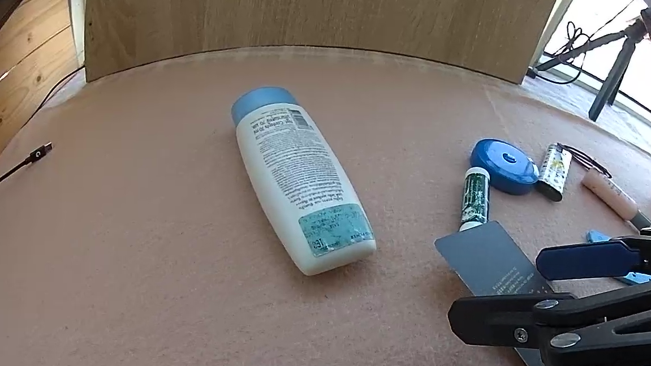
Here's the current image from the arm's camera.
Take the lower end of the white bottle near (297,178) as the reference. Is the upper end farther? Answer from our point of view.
yes
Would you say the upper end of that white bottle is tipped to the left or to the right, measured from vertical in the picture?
to the left
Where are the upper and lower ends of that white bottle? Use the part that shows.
(255,88) and (342,269)
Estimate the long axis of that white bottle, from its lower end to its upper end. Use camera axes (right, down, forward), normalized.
(-0.37, -0.69, 0.62)
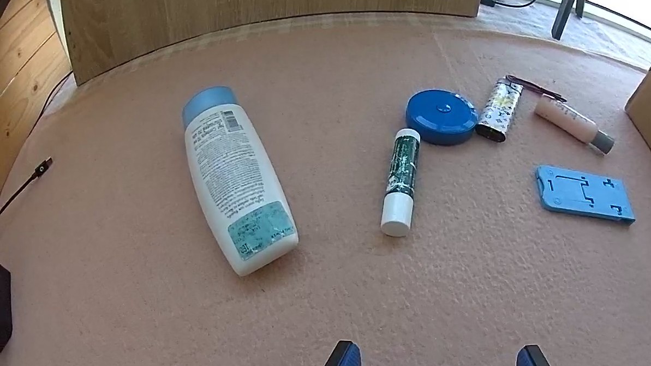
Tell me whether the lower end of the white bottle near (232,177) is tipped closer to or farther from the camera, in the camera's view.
closer to the camera
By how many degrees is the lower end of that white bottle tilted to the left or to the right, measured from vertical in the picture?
22 degrees to the right
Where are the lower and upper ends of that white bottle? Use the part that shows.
(270,262) and (202,90)
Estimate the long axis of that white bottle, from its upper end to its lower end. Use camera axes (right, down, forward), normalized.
(0.46, 0.72, -0.53)
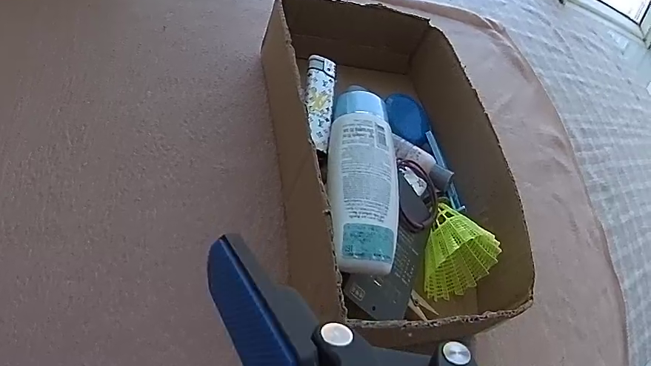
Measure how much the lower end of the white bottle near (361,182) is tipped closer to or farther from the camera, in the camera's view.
44 degrees closer to the camera
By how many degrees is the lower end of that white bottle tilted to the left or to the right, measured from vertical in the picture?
3 degrees to the right
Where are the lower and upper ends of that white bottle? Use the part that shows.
(361,277) and (352,87)
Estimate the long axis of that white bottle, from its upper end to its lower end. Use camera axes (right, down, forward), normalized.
(0.00, 0.74, -0.67)
